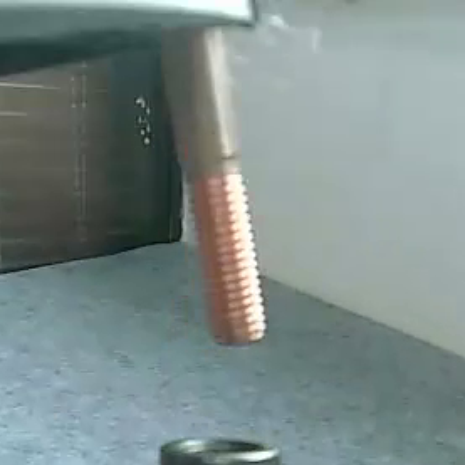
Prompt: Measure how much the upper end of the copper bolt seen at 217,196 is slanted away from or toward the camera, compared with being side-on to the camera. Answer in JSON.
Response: {"direction": "away", "degrees": 5}

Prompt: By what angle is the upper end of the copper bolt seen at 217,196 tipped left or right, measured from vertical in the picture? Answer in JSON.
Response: {"direction": "left", "degrees": 10}

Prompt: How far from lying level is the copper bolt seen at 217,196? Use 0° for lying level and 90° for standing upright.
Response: 70°

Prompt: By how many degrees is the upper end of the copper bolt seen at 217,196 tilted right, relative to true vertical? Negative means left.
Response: -12

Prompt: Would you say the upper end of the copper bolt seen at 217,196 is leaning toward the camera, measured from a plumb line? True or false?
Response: false

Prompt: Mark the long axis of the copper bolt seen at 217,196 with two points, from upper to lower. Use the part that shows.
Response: 188,30 and 242,344

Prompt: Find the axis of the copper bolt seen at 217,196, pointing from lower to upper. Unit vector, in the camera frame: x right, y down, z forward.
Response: [-0.17, -0.98, 0.04]

